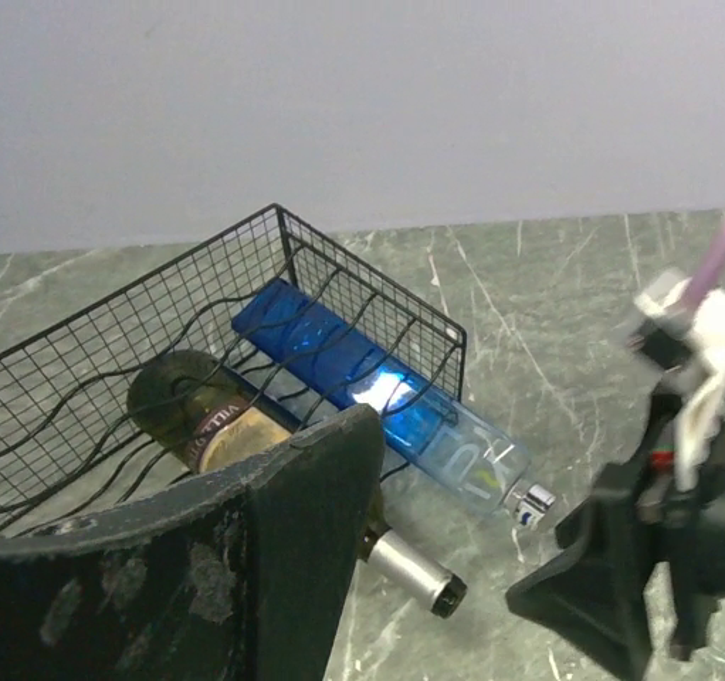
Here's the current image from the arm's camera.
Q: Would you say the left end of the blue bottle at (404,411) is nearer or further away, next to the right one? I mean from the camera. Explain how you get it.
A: Ends: left (253,296); right (544,515)
Axis, right to left (right, down, forward): x=-0.69, y=-0.54, z=0.48
Result: Further away
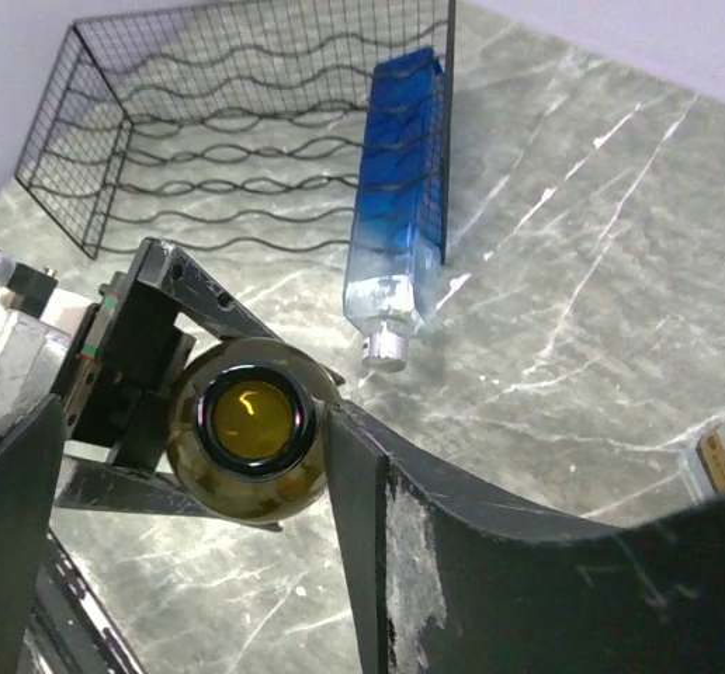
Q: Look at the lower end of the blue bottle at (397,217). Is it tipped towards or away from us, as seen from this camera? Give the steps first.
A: Ends: lower (381,370); upper (415,48)
Axis, upper to lower (right, down, forward): x=-0.11, y=0.93, z=-0.34
Result: Towards us
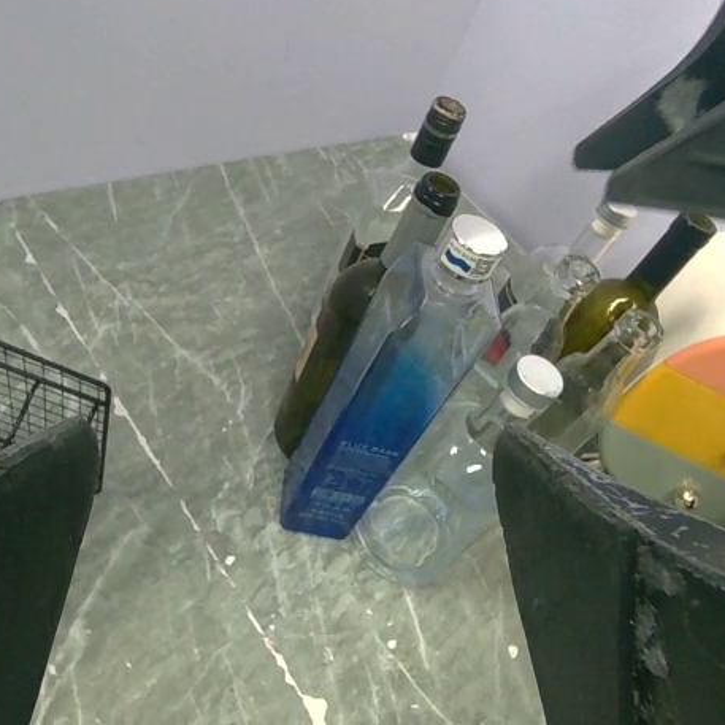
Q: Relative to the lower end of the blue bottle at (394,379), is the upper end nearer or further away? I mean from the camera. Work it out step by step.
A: Ends: upper (488,221); lower (300,536)
Axis, lower to upper (right, down, forward): x=0.37, y=-0.69, z=-0.62
Result: Nearer
